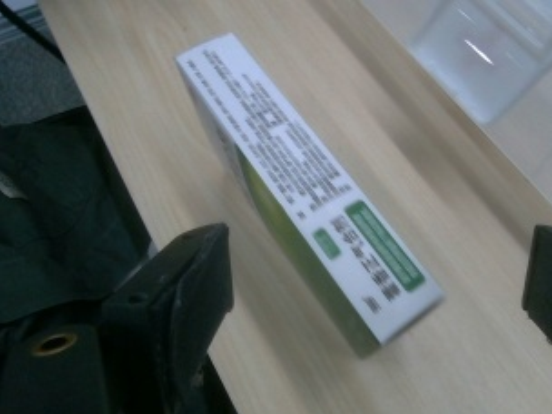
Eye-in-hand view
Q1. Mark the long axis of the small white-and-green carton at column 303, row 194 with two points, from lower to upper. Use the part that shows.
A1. column 402, row 331 and column 195, row 44

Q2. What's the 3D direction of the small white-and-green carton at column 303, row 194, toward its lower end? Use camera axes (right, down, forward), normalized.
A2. [0.52, 0.76, -0.39]

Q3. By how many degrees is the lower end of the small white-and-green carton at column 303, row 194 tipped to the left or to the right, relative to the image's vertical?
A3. 36° right.

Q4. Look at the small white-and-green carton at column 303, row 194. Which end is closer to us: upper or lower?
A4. Lower.

